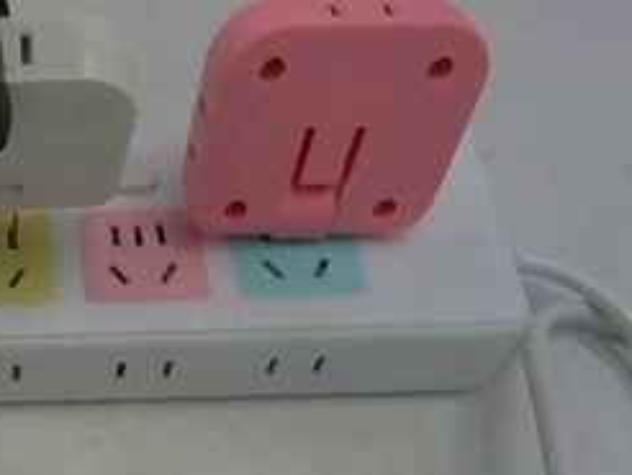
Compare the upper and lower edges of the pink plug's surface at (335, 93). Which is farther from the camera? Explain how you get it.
Normal (right, down, forward): x=0.24, y=0.55, z=-0.80
Result: Lower.
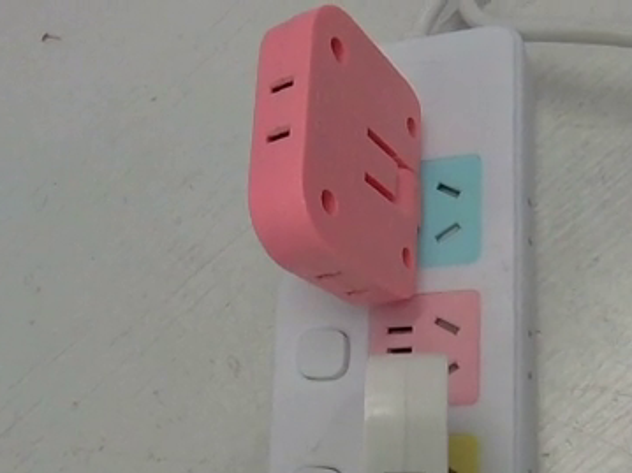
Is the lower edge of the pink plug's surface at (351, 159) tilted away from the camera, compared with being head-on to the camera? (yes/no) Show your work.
Normal (right, down, forward): x=0.78, y=-0.18, z=-0.60
Result: No.
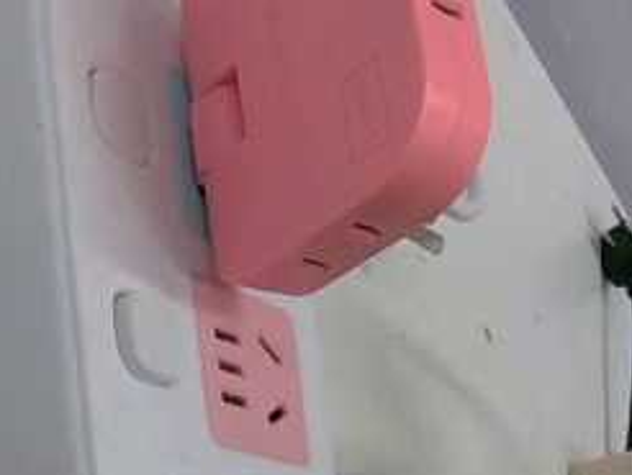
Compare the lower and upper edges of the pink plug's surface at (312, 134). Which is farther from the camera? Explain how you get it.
Normal (right, down, forward): x=-0.66, y=-0.17, z=-0.73
Result: Upper.
